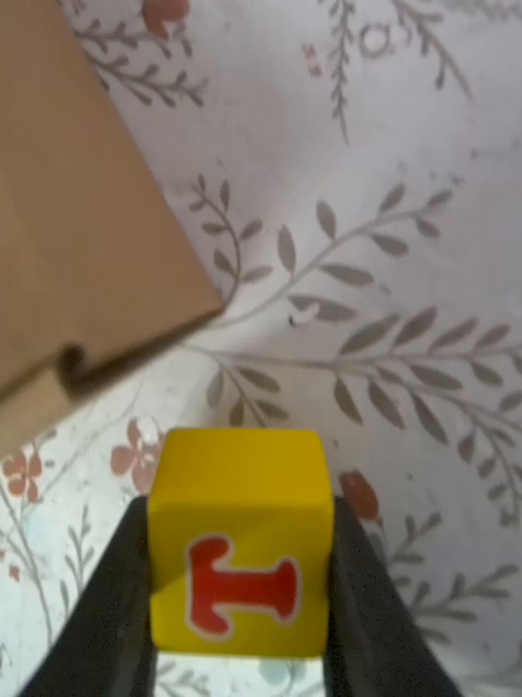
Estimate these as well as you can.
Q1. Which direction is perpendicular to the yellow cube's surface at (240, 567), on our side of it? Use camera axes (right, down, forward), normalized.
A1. (0.01, 0.35, -0.94)

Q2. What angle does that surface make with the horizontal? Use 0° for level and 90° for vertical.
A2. 19°

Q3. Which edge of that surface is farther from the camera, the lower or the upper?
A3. lower

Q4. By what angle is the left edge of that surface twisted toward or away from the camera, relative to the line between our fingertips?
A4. 1° away

